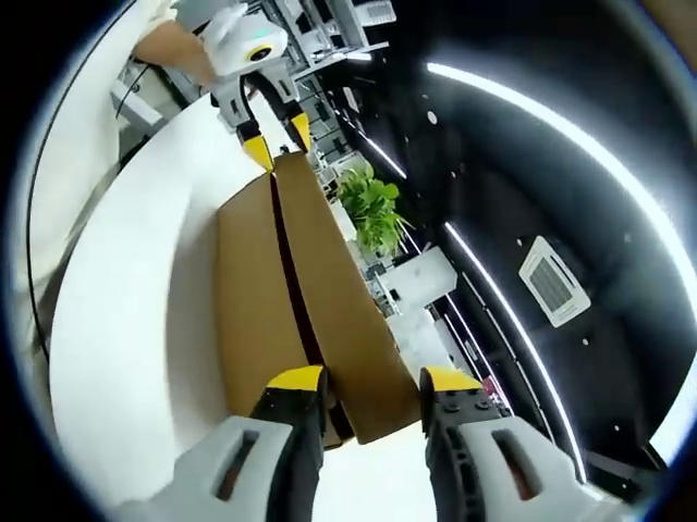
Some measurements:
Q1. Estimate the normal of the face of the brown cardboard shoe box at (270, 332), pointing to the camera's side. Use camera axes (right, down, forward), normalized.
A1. [-0.44, -0.42, -0.79]

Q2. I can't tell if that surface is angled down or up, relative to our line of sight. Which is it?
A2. up

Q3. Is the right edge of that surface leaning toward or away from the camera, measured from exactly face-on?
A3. toward

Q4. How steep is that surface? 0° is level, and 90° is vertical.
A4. 87°

